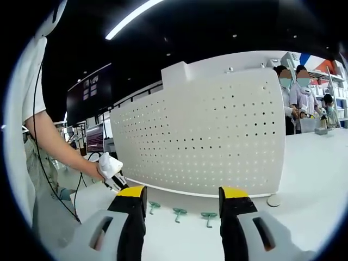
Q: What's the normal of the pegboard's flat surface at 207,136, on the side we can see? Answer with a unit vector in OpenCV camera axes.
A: x=-0.50, y=0.15, z=-0.85
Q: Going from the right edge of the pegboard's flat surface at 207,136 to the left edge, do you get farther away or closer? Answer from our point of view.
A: Farther away
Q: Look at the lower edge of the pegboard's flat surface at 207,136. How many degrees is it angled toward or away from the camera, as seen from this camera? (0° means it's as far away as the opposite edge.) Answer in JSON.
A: {"direction": "away", "degrees": 12}
